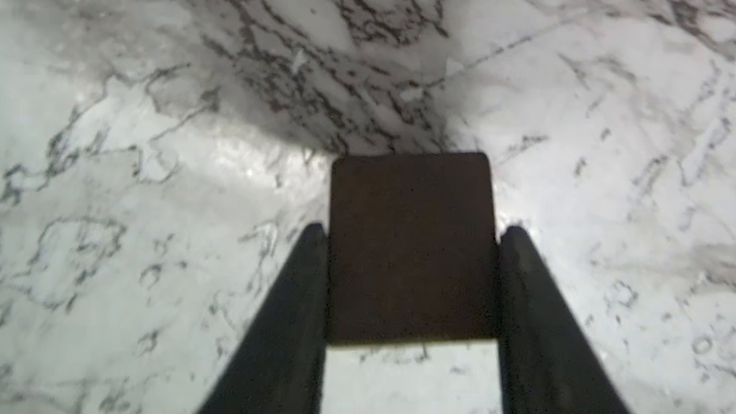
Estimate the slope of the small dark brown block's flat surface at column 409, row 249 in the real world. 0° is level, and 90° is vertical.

44°

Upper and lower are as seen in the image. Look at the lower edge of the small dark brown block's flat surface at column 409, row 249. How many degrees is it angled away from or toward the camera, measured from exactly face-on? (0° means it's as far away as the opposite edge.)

Toward the camera by 1°

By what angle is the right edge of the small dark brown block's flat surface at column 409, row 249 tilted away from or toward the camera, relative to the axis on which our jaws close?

Away from the camera by 1°

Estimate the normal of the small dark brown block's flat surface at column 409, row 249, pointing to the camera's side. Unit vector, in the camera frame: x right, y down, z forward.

(-0.05, -0.07, -1.00)

